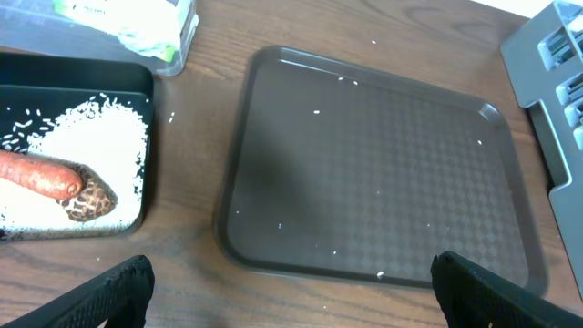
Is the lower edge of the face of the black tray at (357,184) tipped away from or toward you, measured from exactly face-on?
toward me

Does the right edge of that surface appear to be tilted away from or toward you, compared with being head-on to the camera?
away from me

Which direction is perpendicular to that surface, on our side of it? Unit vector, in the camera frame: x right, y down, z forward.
(0.23, -0.40, -0.89)

